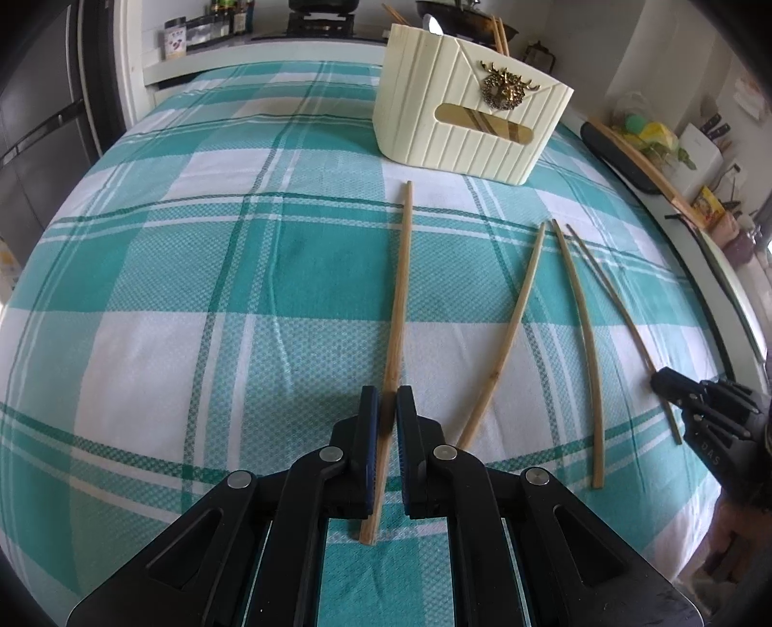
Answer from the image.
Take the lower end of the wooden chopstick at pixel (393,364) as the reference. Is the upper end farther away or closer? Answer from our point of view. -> Farther away.
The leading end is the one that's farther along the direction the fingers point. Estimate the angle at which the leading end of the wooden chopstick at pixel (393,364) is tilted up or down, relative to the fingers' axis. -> Up by 42 deg.
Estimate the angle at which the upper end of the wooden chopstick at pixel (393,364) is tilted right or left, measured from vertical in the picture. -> Right by 6 deg.
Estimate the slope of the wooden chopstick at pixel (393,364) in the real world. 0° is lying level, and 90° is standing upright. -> 0 deg.
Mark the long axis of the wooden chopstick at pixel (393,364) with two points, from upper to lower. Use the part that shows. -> (410,181) and (372,545)
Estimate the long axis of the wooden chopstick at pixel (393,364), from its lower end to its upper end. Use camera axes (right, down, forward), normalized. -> x=0.10, y=-0.83, z=0.55
